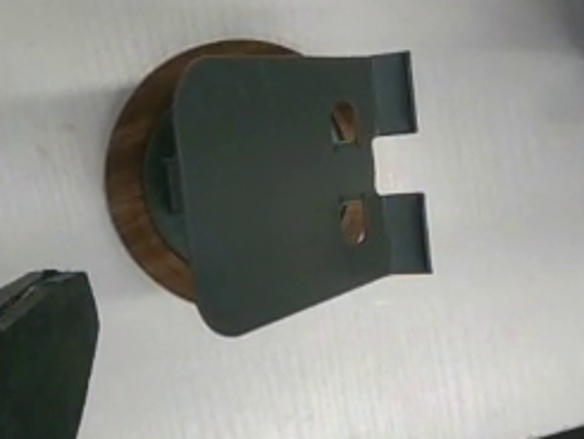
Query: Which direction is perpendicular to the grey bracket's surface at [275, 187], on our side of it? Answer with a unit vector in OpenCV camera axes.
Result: [0.85, -0.04, -0.53]
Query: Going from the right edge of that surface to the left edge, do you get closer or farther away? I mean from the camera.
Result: Closer
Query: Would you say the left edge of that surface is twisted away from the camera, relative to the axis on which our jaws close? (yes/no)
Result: No
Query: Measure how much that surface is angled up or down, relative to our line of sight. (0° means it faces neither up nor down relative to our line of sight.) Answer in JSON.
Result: {"direction": "up", "degrees": 6}
